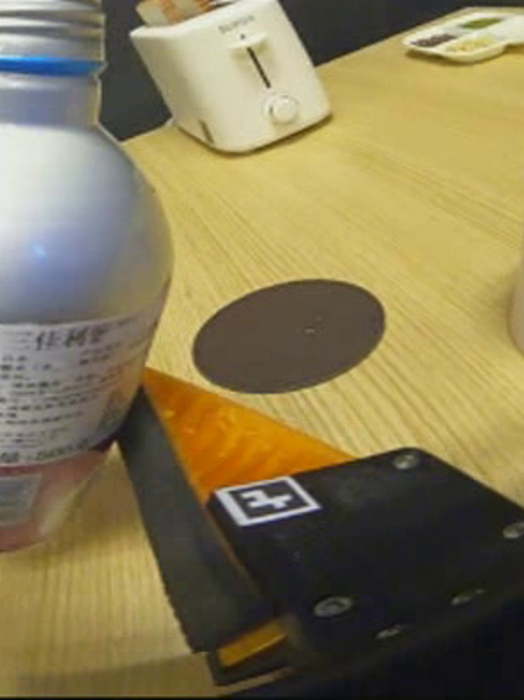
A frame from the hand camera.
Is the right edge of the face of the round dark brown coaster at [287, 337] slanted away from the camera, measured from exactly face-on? No.
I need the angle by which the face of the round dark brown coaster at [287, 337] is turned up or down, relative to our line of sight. Up by 47°.
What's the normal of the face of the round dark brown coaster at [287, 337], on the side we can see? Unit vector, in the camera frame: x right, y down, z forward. (-0.24, -0.71, -0.67)
